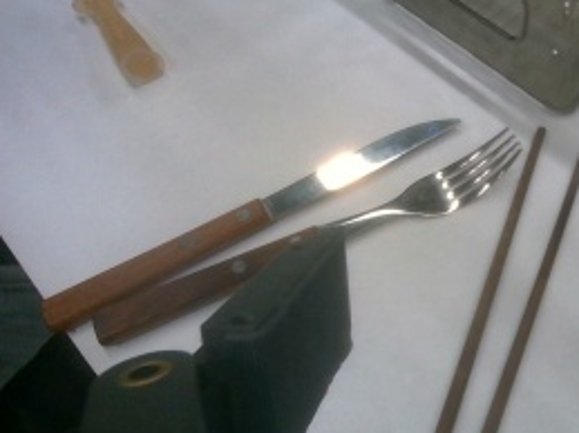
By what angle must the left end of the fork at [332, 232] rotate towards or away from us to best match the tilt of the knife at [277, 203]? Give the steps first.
Ends: left [90, 325]; right [524, 158]
Axis, right to left (right, down, forward): [-0.93, 0.37, 0.04]
Other ends: left [44, 318]; right [456, 116]
Other axis, right to left: [-0.88, 0.47, -0.03]
Result: turn it towards us by 3°

